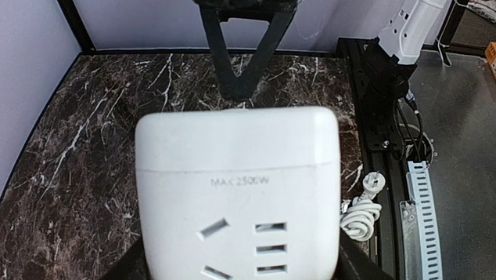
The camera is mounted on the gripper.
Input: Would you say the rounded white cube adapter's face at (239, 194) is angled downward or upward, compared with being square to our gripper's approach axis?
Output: upward
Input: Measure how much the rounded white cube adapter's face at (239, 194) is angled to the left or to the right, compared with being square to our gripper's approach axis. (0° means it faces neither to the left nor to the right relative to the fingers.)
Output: 1° to the right
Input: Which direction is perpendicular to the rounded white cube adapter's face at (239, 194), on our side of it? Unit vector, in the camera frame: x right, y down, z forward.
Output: (0.03, 0.04, -1.00)
